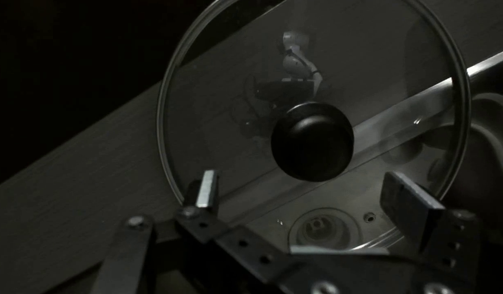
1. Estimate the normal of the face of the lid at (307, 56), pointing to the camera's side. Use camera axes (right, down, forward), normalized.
(-0.03, 0.28, -0.96)
